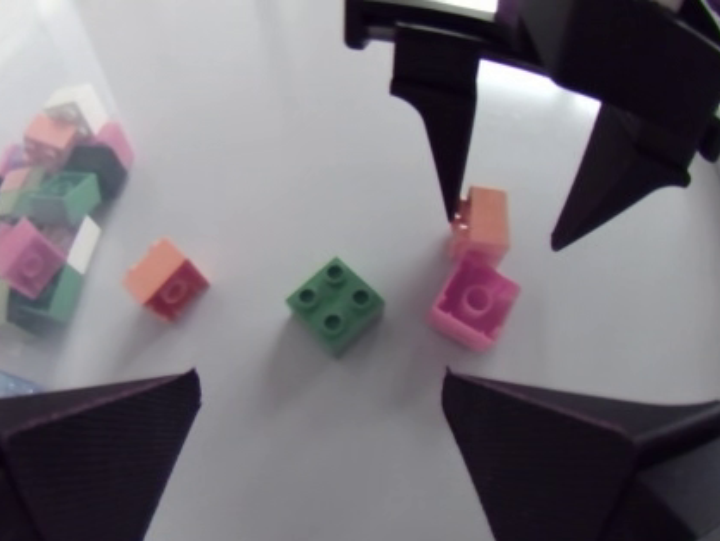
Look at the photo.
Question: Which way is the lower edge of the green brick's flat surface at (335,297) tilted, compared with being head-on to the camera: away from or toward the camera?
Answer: Toward

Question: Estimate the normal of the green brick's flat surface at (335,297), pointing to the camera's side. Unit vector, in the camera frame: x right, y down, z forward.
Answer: x=0.00, y=-0.44, z=-0.90

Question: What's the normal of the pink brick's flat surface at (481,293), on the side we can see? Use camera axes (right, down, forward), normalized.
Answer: x=-0.10, y=-0.31, z=-0.94

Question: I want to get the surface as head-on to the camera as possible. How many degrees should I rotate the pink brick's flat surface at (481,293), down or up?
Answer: Turn it 15° down

